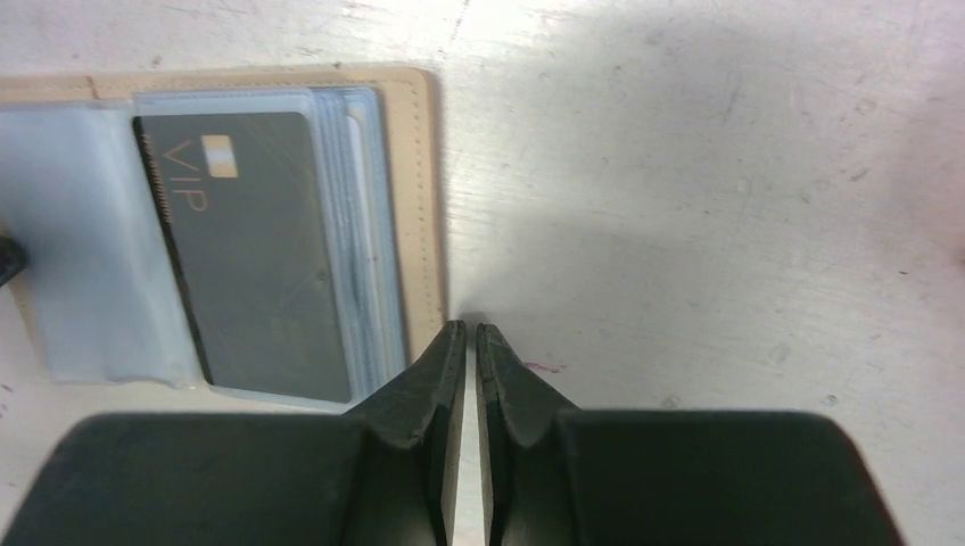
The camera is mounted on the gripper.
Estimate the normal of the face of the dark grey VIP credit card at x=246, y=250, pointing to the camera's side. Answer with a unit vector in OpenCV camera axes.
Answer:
[-0.16, 0.37, -0.92]
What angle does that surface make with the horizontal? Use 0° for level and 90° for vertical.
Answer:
0 degrees.
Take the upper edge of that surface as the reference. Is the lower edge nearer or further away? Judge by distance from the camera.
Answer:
Further away.
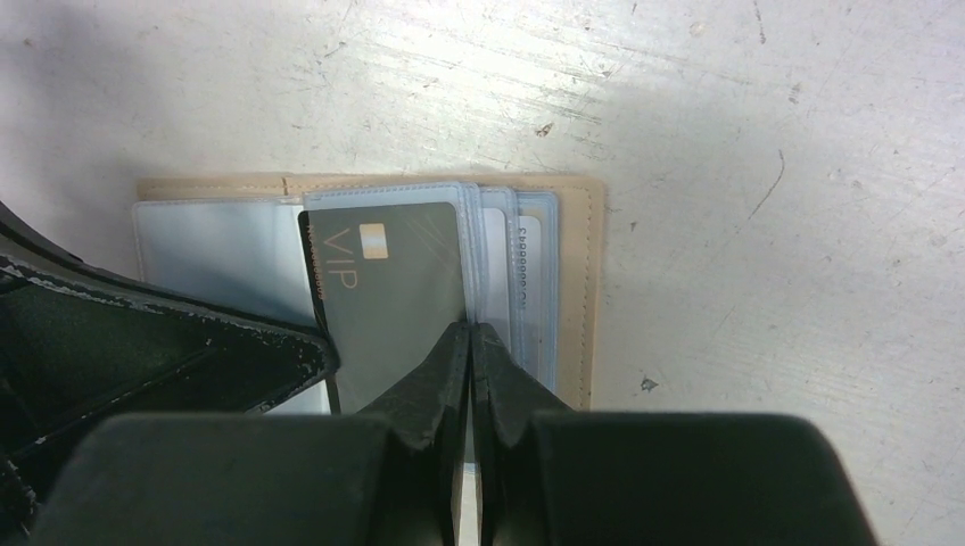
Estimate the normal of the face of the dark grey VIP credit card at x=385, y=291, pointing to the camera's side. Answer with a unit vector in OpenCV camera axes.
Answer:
[-0.23, 0.28, -0.93]
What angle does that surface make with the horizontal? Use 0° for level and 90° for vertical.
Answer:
3 degrees.
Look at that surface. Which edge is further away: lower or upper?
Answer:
Lower.
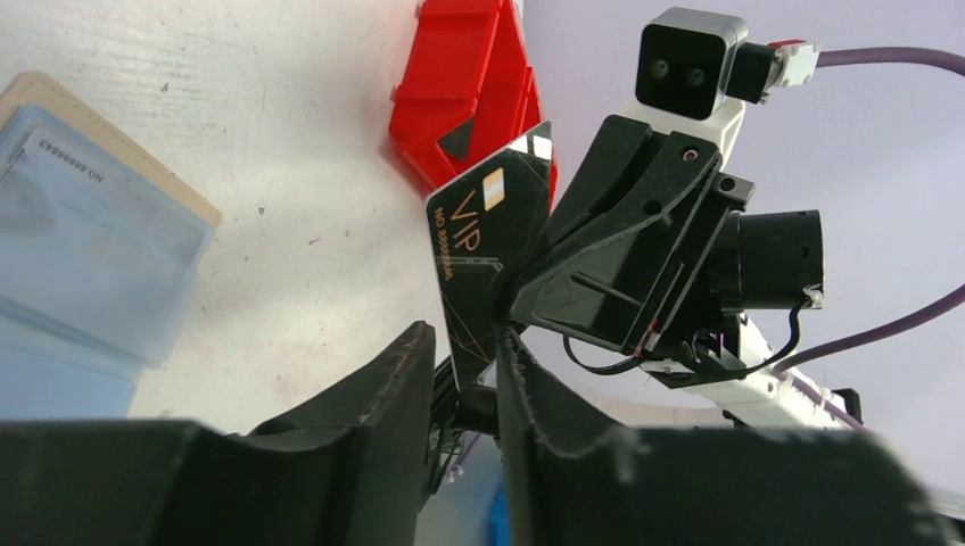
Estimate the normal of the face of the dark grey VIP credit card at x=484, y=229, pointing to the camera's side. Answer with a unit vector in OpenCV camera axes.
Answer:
[0.56, 0.41, -0.72]
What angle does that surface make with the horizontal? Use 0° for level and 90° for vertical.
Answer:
37 degrees.
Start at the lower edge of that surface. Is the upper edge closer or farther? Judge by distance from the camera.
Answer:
Closer.
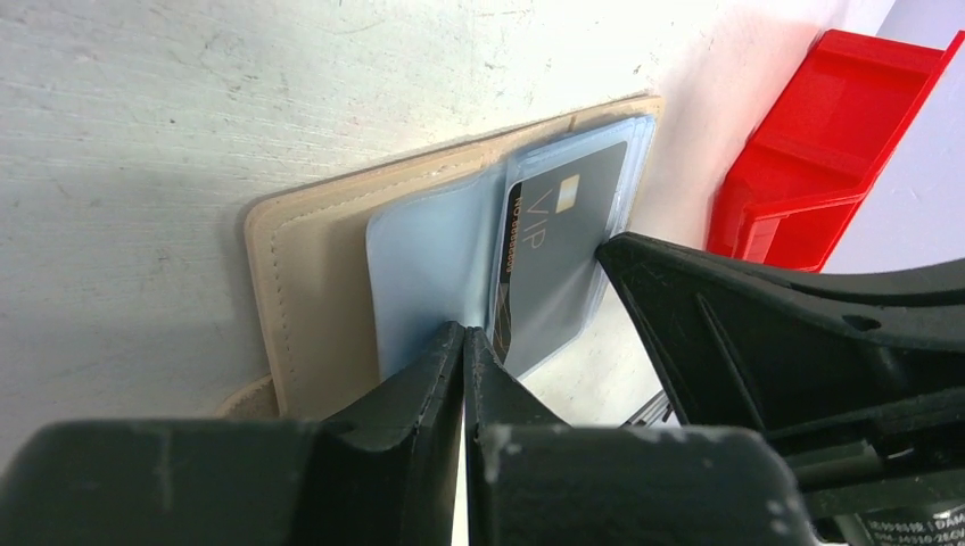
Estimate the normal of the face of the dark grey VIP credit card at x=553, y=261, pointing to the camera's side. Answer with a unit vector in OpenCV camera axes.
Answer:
[0.73, 0.44, -0.51]
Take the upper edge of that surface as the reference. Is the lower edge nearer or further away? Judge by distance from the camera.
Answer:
Further away.
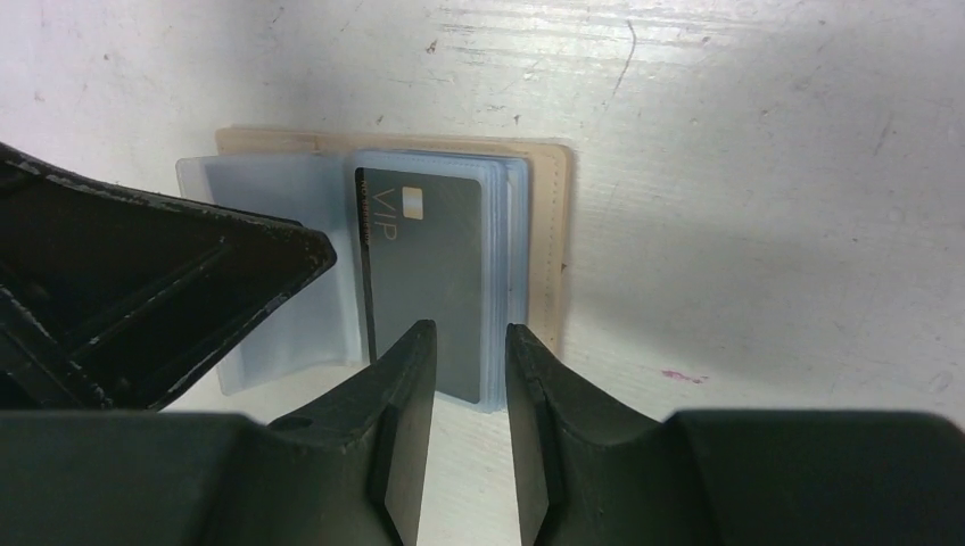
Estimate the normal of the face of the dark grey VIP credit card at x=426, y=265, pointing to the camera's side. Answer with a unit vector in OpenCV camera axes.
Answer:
[-0.45, 0.31, -0.84]
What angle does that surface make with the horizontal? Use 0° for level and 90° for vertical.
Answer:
3 degrees.
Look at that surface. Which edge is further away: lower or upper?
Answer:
Lower.
